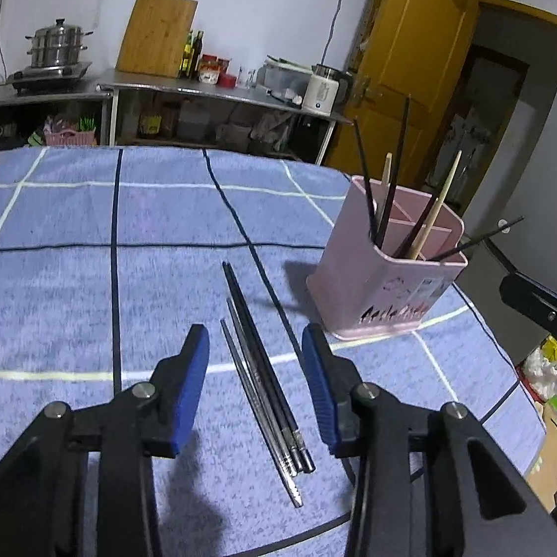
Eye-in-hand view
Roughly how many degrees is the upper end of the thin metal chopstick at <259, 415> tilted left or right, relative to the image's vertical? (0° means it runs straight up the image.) 23 deg left.
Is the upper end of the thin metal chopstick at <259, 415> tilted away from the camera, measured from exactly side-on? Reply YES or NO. YES
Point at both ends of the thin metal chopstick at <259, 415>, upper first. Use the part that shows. <222, 319> and <299, 507>
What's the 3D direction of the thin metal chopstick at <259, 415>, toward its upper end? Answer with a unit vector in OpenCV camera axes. (-0.40, -0.70, 0.59)
